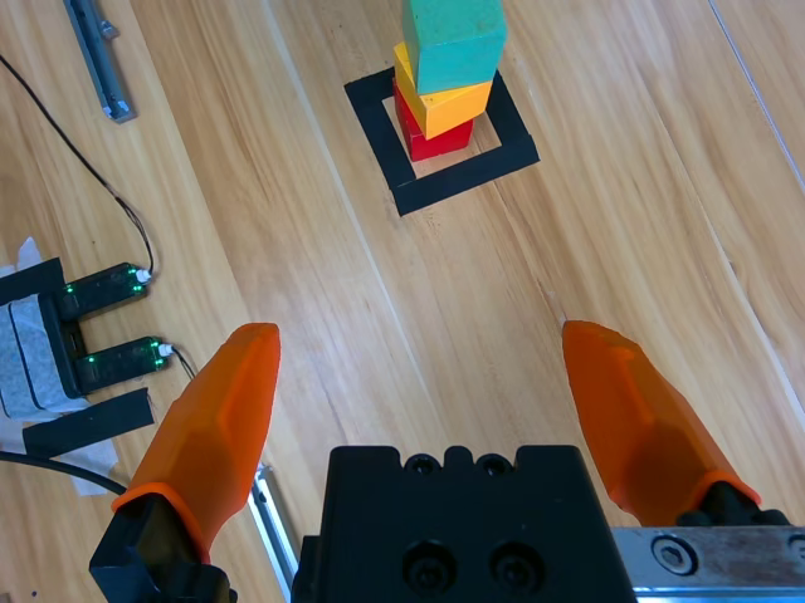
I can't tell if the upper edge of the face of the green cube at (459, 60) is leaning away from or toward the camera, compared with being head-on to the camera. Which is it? toward
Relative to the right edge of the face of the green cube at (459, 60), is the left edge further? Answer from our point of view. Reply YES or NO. NO
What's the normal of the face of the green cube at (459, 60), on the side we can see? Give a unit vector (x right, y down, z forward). (0.22, 0.97, -0.12)
